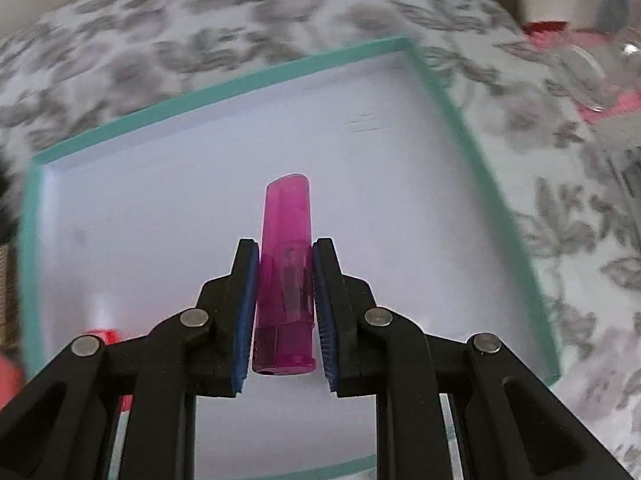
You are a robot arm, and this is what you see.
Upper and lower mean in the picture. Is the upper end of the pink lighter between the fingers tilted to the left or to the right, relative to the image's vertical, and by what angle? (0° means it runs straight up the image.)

to the right by 3 degrees

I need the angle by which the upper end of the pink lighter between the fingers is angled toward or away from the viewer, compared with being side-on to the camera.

away from the viewer by 32 degrees

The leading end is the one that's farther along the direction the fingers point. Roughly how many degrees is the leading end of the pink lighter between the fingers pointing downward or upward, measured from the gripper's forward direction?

upward by 27 degrees

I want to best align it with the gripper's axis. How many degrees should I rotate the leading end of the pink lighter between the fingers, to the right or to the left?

turn it to the left by 3 degrees

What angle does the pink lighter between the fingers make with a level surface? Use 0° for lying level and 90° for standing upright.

20 degrees

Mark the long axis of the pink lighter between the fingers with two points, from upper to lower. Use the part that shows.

(290, 173) and (281, 375)

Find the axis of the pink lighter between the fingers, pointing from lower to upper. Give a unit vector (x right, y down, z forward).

x=-0.03, y=-0.82, z=0.57

